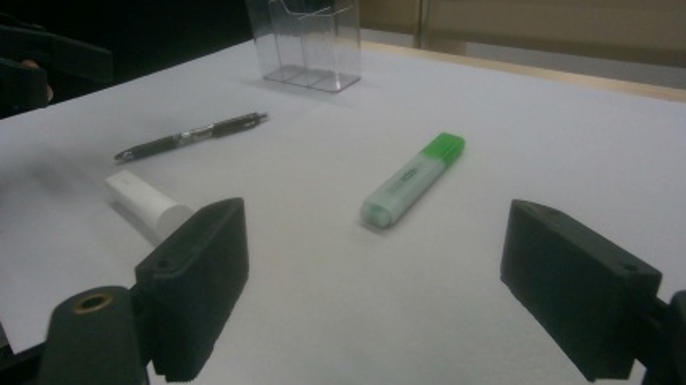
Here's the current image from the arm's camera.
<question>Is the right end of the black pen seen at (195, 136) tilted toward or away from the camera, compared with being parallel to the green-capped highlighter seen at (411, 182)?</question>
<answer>Toward.</answer>
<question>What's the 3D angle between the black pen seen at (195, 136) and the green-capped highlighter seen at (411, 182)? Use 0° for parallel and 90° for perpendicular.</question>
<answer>24 degrees.</answer>
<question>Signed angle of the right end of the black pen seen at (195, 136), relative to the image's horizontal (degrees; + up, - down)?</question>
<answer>16</answer>
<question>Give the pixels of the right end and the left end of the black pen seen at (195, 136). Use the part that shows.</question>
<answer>(267, 116) and (114, 159)</answer>
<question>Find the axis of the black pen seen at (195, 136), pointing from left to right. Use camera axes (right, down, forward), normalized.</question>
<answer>[0.88, -0.33, 0.33]</answer>
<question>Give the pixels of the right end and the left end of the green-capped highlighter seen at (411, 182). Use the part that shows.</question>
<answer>(458, 135) and (367, 226)</answer>
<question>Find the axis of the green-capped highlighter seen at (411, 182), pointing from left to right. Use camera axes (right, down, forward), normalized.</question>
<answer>[0.62, -0.52, 0.59]</answer>
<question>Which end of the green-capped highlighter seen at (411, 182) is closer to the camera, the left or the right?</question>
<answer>Left.</answer>
